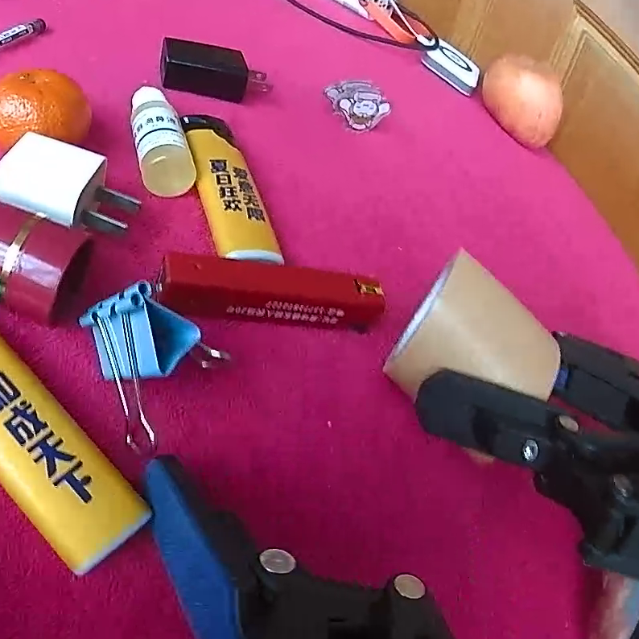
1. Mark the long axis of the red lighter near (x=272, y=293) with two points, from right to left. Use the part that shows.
(x=384, y=306) and (x=157, y=284)
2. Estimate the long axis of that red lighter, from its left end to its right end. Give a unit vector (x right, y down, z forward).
x=0.86, y=0.07, z=0.51
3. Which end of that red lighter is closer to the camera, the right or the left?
the left end
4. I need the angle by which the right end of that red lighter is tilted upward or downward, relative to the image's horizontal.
downward by 6°
